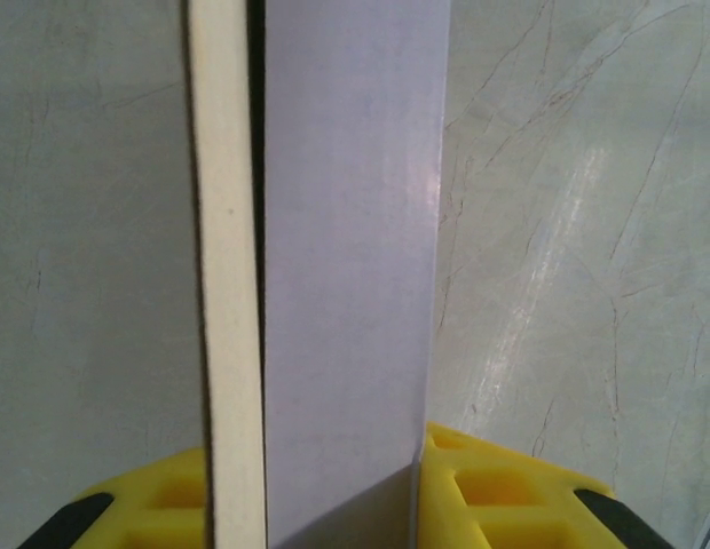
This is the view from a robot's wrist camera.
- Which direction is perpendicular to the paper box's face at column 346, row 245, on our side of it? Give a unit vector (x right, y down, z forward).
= (0.24, 0.12, -0.96)
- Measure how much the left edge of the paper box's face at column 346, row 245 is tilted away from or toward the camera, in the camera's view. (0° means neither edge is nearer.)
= 13 degrees toward
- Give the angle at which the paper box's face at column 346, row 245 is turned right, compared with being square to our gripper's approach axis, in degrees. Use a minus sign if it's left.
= 12
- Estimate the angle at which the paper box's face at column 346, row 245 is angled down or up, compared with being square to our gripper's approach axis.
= 19 degrees up
